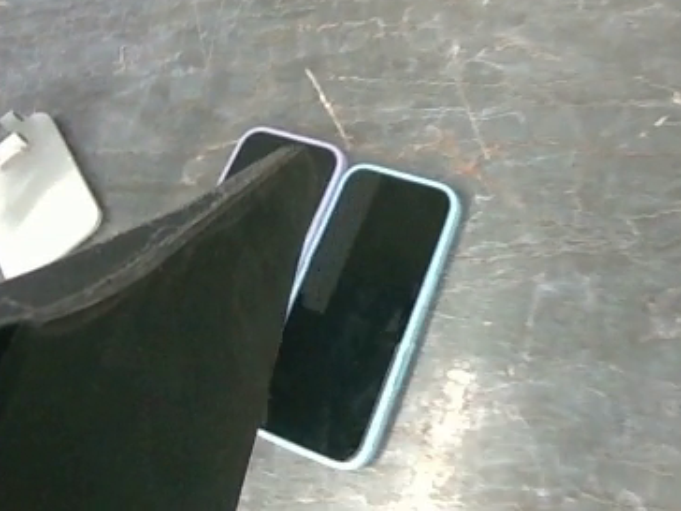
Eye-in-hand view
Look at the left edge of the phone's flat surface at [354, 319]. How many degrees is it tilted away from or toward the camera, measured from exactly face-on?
23 degrees away from the camera
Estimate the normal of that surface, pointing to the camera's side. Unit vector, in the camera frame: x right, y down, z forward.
(-0.40, -0.23, -0.89)
